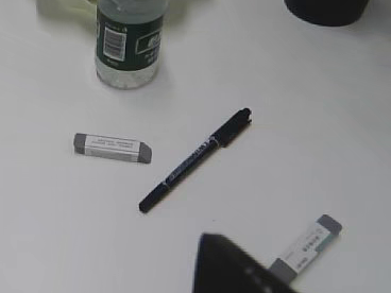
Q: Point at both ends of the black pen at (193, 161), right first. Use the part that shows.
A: (251, 111) and (139, 209)
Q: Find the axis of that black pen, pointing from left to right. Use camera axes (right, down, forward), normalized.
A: [0.62, -0.55, 0.56]
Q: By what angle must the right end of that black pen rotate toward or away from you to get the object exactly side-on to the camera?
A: Turn it 33° toward me.
